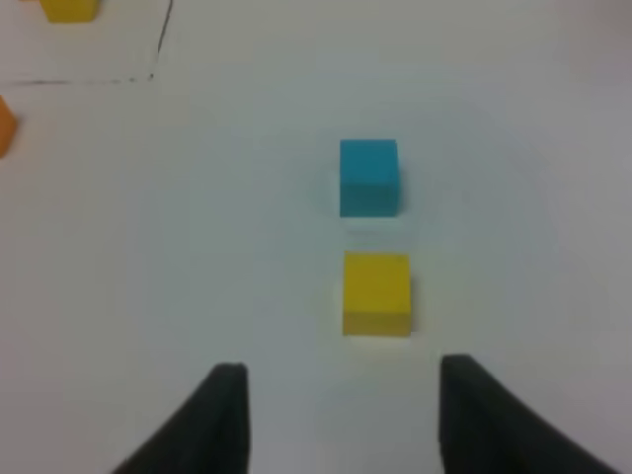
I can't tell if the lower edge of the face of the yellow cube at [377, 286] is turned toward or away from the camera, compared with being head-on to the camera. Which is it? Toward.
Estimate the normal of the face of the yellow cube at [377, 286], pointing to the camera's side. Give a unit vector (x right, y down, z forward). x=-0.03, y=-0.52, z=-0.85
